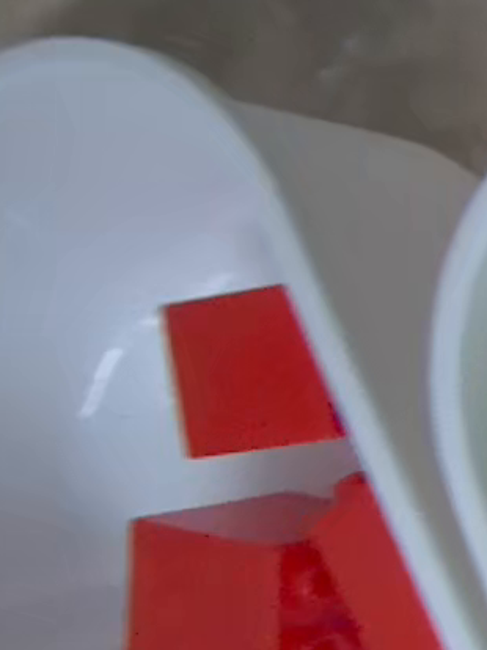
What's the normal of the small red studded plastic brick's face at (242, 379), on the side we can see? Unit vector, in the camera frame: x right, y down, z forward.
(-0.82, 0.06, -0.57)
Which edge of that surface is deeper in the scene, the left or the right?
left
